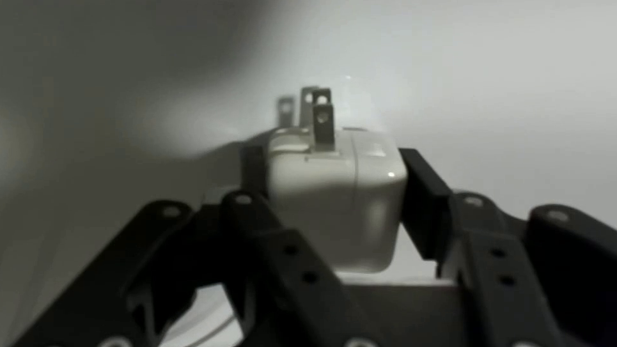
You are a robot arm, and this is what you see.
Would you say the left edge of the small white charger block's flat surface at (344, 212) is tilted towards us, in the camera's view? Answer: yes
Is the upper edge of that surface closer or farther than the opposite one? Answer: closer
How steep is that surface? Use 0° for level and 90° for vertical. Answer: 11 deg
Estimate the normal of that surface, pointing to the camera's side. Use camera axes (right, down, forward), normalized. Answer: [0.10, 0.51, -0.86]
